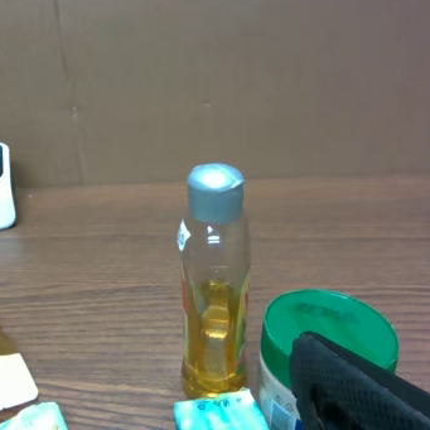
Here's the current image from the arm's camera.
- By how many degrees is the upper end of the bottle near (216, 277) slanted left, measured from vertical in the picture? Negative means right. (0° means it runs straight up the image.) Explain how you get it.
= Ends: upper (215, 164); lower (215, 401)
Result: 0
